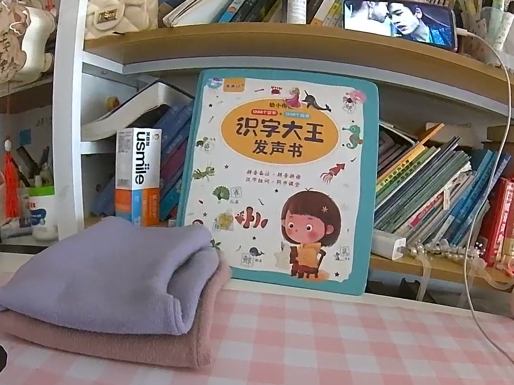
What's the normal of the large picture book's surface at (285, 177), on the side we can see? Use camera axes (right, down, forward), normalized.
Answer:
(-0.12, -0.21, -0.97)
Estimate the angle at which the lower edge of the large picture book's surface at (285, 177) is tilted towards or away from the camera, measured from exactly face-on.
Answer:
15° towards the camera.
